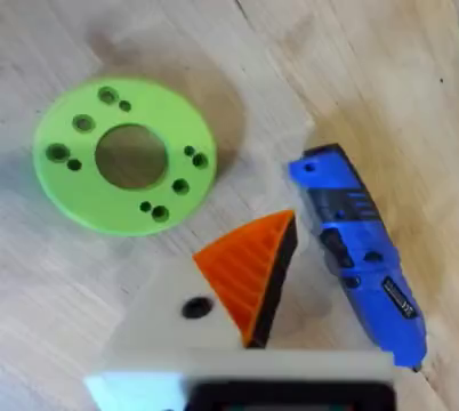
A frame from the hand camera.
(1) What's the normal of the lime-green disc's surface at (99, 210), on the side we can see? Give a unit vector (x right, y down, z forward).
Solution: (0.30, 0.10, -0.95)
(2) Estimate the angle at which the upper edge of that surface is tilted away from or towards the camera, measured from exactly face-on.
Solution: towards by 6 deg
